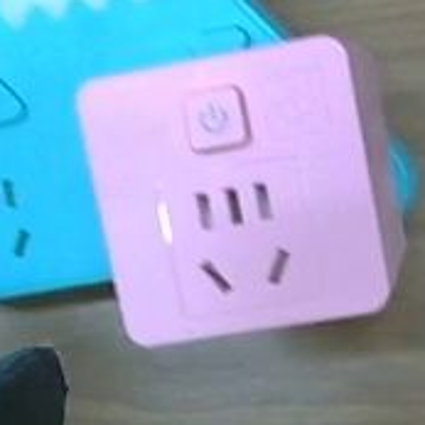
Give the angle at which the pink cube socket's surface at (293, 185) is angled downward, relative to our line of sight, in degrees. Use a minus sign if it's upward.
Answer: 5
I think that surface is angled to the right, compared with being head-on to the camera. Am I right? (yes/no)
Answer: no
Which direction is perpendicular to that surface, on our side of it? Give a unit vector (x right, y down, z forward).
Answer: [-0.24, 0.12, -0.96]
